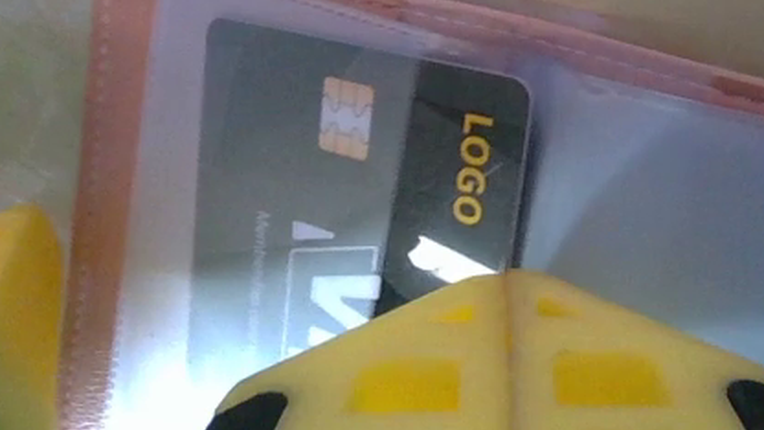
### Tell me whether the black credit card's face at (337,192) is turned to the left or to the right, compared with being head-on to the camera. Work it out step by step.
Normal (right, down, forward): (-0.49, 0.31, -0.82)
Result: left

